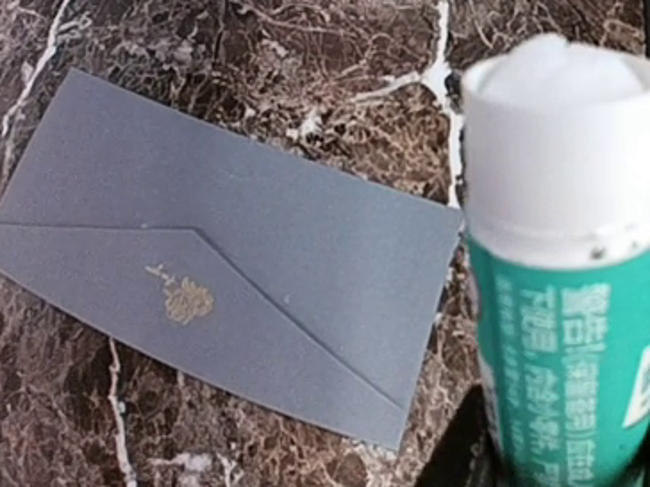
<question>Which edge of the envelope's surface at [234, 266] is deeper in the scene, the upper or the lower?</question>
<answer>upper</answer>
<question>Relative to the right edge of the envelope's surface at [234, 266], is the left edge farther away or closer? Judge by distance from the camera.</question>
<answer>farther away</answer>
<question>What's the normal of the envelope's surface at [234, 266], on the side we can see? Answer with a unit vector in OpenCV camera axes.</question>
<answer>[-0.11, -0.25, -0.96]</answer>
